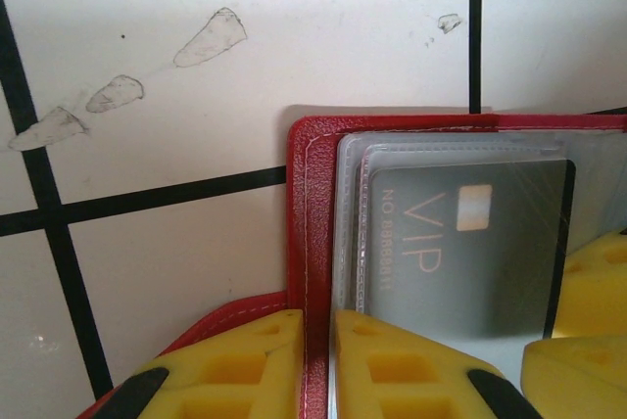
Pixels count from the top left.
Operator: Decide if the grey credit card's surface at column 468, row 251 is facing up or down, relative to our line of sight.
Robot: down
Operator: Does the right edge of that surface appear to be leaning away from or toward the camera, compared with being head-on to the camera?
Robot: away
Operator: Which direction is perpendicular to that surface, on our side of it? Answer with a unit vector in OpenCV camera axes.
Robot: [0.26, 0.23, -0.94]
